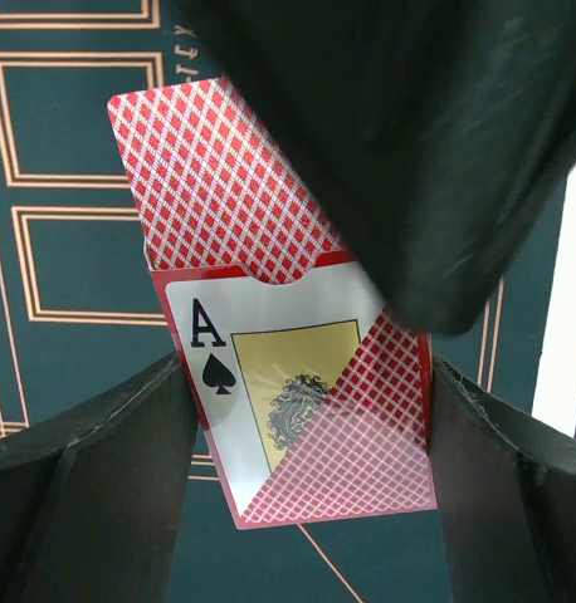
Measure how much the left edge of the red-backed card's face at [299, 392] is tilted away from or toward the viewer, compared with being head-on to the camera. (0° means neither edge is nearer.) 7 degrees away.
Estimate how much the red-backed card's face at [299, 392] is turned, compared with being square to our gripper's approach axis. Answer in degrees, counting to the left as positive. 2
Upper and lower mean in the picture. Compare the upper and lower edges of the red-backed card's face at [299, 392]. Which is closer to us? Upper.
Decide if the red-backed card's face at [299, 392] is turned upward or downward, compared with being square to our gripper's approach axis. Up.
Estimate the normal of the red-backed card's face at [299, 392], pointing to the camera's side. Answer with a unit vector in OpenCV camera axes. x=-0.11, y=0.46, z=-0.88
